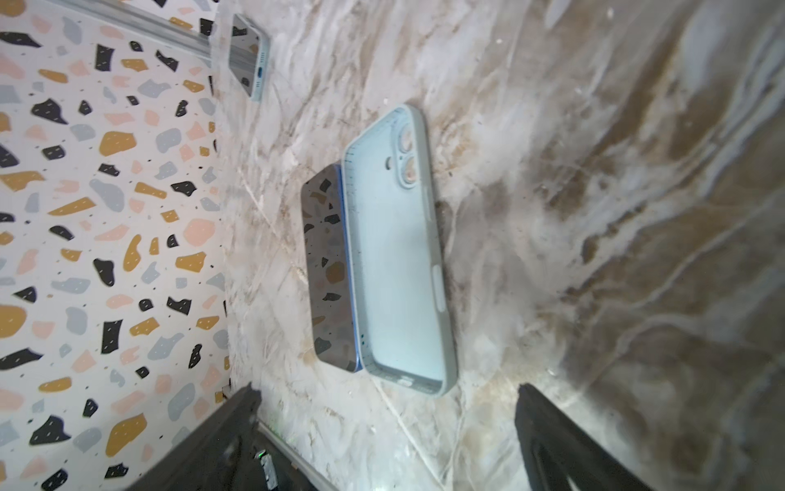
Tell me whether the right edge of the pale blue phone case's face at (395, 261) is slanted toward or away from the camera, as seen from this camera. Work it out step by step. Normal (right, down, forward): x=-0.74, y=0.04, z=-0.67
Result: Toward
